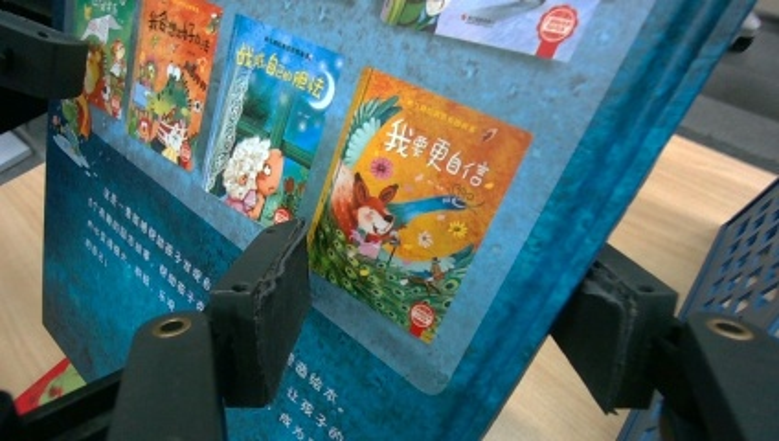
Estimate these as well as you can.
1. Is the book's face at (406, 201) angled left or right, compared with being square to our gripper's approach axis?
Left
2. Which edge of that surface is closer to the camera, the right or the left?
Right
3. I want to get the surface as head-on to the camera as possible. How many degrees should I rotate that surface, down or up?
Turn it up by 3°
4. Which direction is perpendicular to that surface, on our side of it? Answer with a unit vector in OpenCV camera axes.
[-0.49, 0.09, -0.87]
